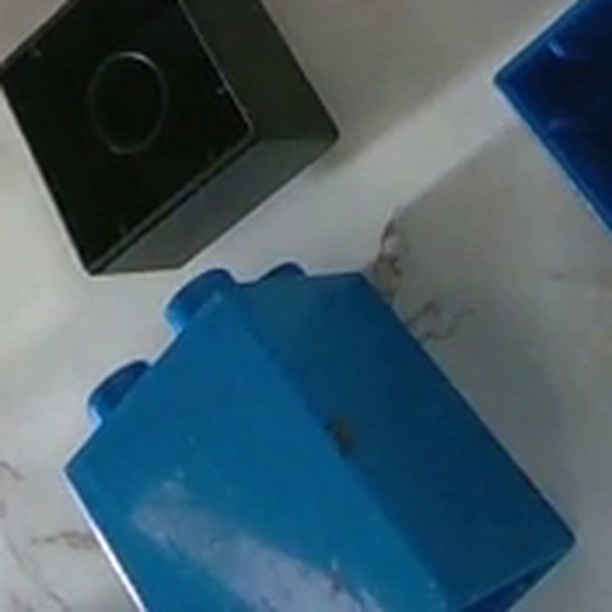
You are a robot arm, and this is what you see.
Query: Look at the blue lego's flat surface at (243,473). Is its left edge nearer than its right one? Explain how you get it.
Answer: Normal (right, down, forward): [-0.52, 0.06, -0.85]
Result: No
